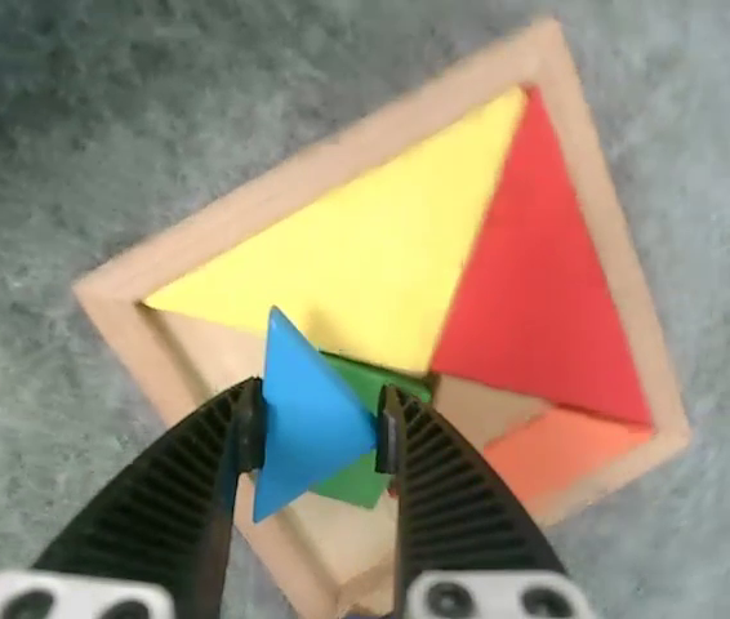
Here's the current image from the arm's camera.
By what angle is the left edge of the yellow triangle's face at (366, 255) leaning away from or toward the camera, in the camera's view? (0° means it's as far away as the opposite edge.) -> 14° toward the camera
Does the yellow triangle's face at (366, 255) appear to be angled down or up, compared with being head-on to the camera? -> Down
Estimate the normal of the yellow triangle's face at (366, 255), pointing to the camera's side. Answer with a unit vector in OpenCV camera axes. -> (0.24, 0.28, -0.93)
